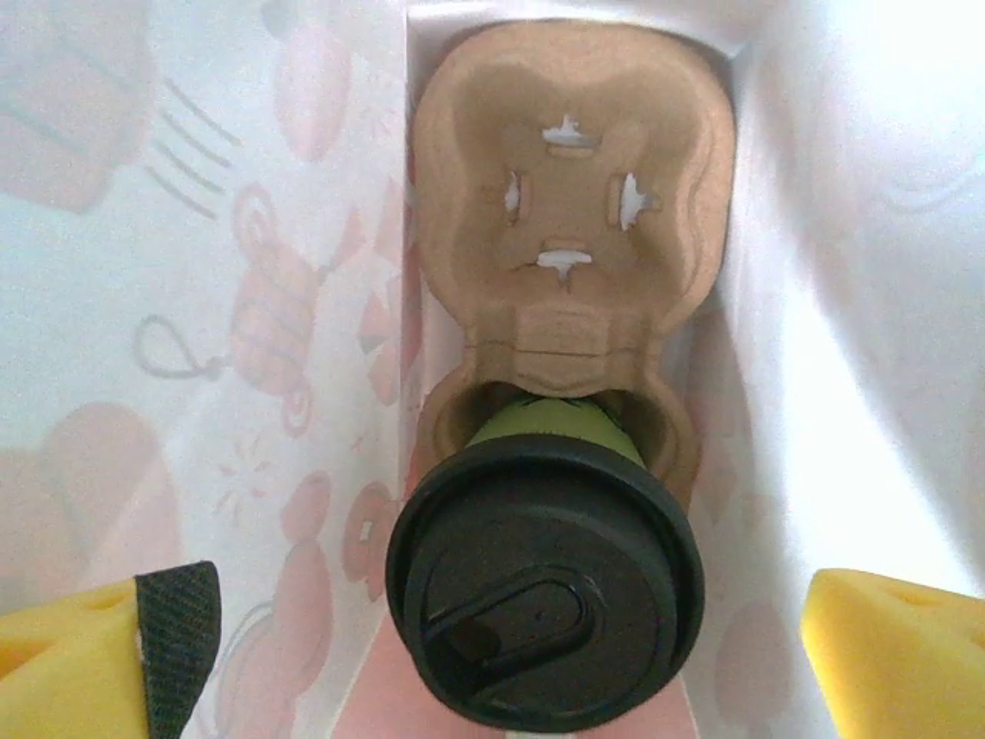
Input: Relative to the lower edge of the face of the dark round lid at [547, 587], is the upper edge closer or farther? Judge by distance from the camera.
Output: Closer.
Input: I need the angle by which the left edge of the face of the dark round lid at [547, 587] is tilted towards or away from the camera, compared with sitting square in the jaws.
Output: 9° away from the camera.
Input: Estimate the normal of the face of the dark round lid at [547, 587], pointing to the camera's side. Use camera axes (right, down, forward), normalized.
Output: (-0.17, 0.23, -0.96)
